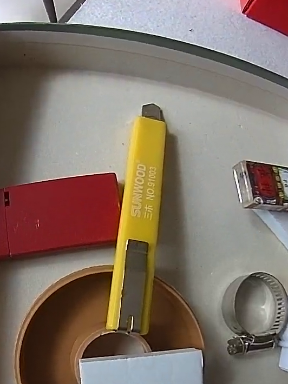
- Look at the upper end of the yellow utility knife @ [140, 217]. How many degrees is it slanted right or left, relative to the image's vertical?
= right by 7°
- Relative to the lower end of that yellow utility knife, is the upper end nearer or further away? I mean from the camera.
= further away
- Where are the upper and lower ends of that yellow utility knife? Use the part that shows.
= [154, 104] and [125, 331]
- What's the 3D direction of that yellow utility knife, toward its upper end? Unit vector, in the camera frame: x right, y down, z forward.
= (0.11, -0.83, 0.54)
